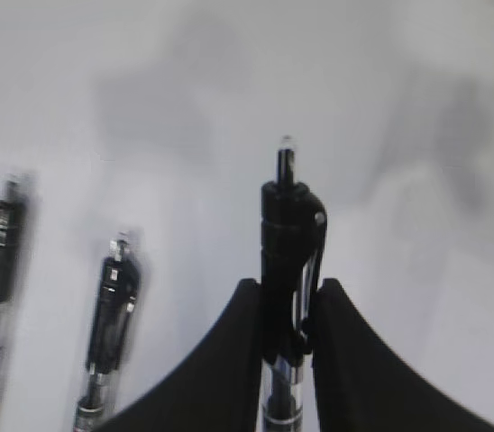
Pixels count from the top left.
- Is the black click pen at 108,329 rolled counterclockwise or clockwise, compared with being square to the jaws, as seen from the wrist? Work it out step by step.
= Ends: upper 127,239; lower 87,431
Axis, lower to upper (right, down, forward): (0.24, -0.94, -0.24)
Fingers: (0.06, -0.45, 0.89)
Result: Clockwise.
